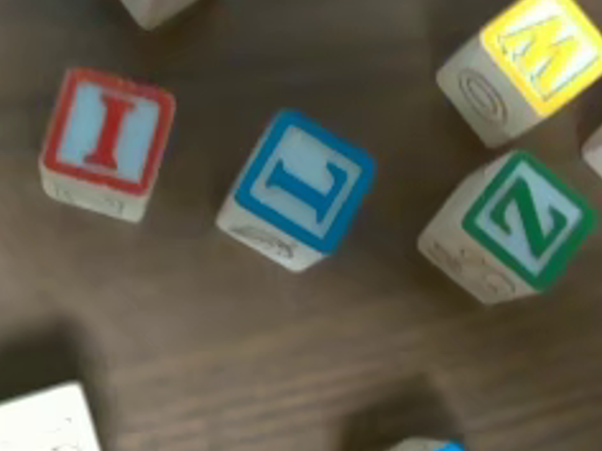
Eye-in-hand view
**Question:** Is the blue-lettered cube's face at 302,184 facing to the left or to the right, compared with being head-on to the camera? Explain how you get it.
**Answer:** Normal (right, down, forward): (0.24, -0.22, -0.95)
Result: right

